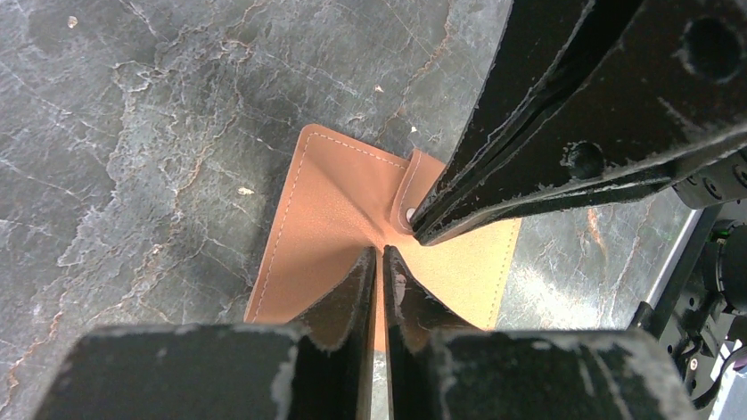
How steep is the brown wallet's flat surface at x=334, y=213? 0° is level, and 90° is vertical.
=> 8 deg
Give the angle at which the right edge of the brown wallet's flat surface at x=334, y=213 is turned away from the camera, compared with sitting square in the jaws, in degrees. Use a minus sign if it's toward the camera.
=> 19
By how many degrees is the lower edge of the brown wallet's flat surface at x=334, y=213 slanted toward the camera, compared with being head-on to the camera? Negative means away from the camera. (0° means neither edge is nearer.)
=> 3
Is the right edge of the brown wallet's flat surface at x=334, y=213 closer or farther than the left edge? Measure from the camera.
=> Farther
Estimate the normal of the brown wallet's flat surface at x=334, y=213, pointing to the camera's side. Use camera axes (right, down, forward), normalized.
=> [0.30, -0.07, -0.95]
